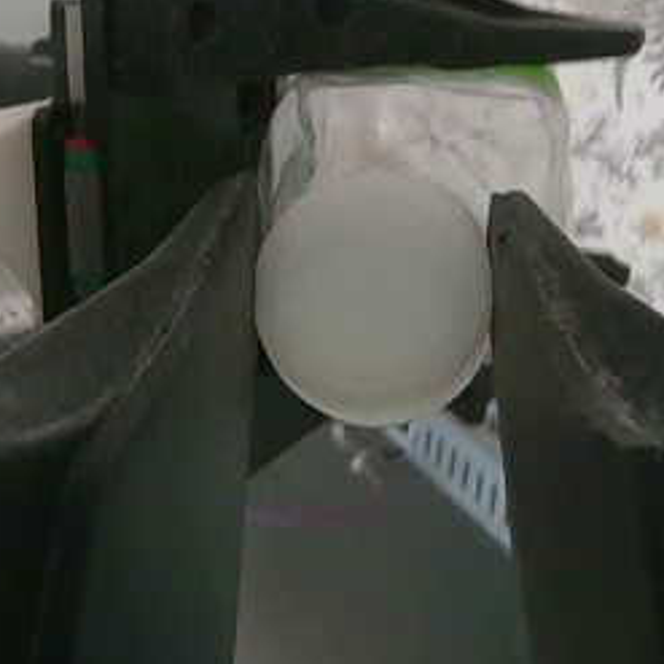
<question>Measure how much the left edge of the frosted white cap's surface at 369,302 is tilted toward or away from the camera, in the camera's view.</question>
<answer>2° toward</answer>
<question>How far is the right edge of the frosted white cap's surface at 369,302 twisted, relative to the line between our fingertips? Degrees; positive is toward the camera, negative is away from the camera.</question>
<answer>-4</answer>
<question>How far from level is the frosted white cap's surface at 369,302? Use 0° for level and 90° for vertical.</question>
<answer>58°</answer>
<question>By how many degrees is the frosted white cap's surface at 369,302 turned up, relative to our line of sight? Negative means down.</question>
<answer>-8</answer>
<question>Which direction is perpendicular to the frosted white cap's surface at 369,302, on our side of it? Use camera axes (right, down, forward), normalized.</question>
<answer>(0.01, 0.17, -0.99)</answer>
